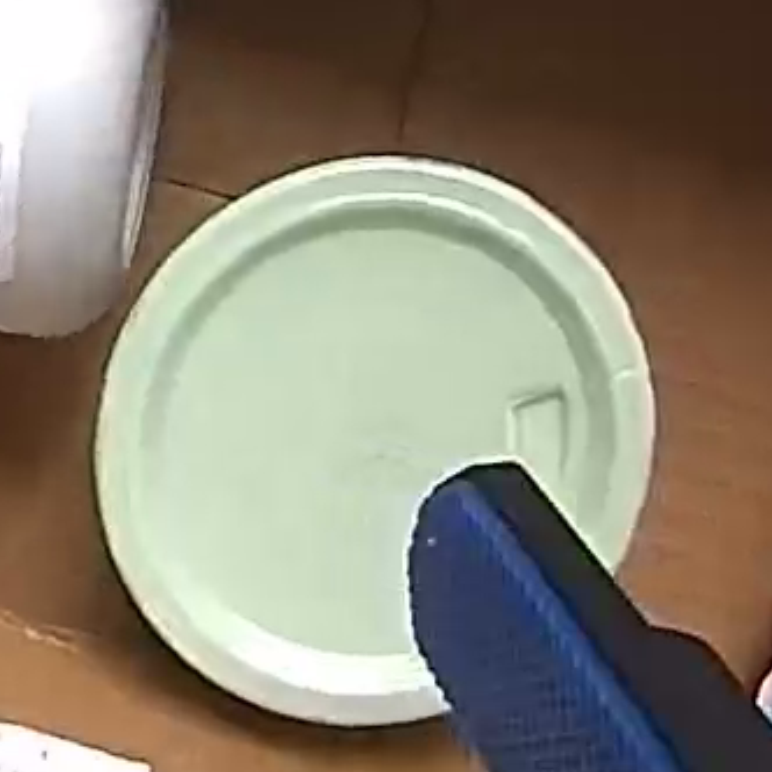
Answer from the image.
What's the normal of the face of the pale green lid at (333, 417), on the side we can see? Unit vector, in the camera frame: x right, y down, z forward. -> (0.06, 0.11, -0.99)
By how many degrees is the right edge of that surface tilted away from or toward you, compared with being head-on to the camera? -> 1° away
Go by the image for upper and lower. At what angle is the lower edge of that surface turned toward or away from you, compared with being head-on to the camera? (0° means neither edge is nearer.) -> 8° away
